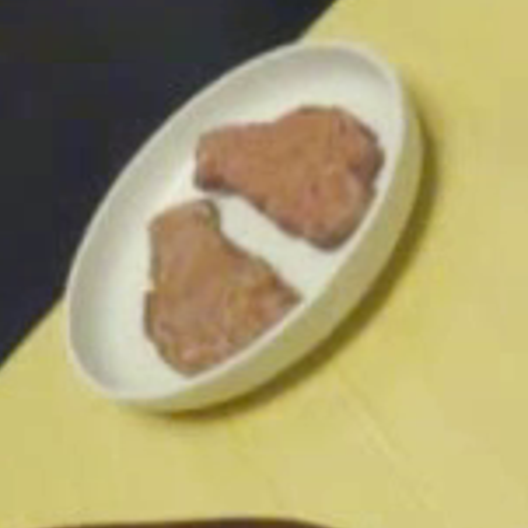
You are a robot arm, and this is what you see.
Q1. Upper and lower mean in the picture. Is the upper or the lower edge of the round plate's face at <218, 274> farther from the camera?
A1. Upper

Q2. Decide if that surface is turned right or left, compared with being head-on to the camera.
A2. Left

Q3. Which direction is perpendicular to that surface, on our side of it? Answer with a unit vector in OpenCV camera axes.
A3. (-0.68, -0.47, -0.57)

